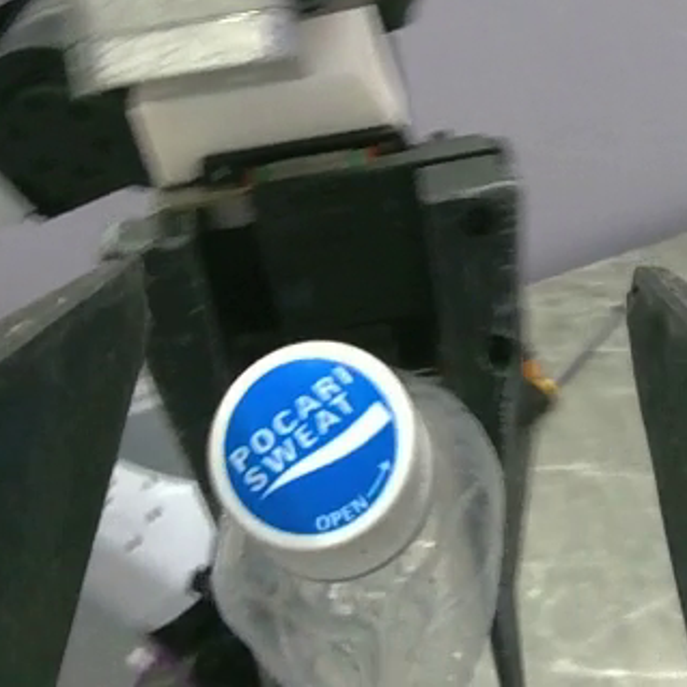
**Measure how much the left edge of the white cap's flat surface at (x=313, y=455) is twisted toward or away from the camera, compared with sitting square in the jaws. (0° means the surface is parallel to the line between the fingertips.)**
away from the camera by 4°

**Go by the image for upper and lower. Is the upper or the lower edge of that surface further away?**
the upper edge

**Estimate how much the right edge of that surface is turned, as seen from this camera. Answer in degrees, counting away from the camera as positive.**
-10

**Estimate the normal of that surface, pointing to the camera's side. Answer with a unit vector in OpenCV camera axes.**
(-0.15, -0.26, -0.95)

